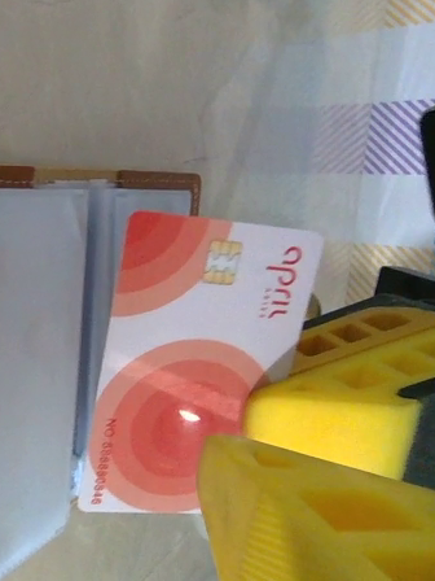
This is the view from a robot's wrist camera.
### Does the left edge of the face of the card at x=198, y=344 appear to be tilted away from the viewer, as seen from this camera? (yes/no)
no

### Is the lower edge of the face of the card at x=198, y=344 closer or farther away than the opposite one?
farther away

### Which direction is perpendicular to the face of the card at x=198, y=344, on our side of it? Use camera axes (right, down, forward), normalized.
x=0.35, y=0.30, z=-0.89

